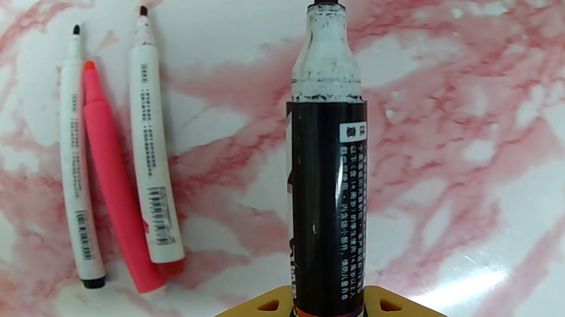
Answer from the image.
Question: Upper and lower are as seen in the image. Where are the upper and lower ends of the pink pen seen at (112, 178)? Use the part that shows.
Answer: (89, 61) and (153, 291)

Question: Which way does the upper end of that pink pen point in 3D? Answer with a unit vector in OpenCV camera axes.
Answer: (-0.35, -0.93, 0.08)

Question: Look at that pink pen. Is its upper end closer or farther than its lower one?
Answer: farther

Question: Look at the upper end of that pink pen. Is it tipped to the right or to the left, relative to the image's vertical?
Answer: to the left

